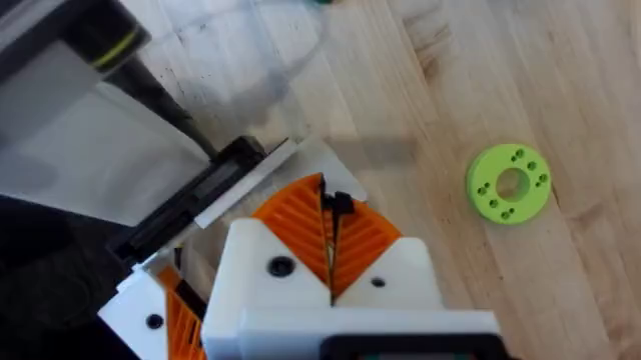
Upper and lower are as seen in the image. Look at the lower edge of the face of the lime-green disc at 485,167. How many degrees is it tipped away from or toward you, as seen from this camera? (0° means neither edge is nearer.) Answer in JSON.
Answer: {"direction": "away", "degrees": 4}
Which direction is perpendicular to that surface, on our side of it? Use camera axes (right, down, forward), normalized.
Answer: (0.03, 0.09, -1.00)
